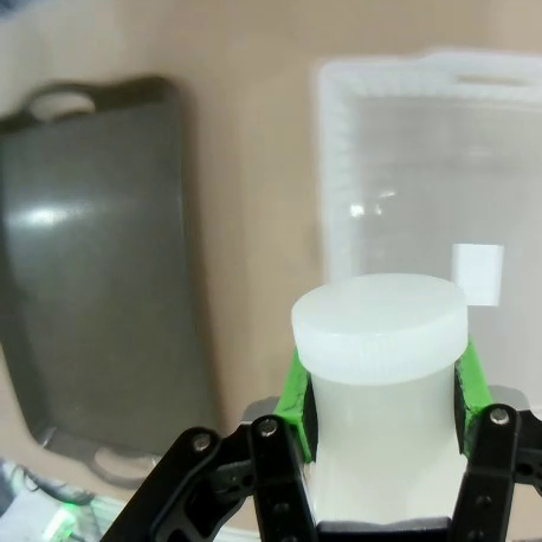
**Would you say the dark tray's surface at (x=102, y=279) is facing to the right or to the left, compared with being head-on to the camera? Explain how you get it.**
Normal (right, down, forward): [-0.25, 0.27, -0.93]
Result: Left

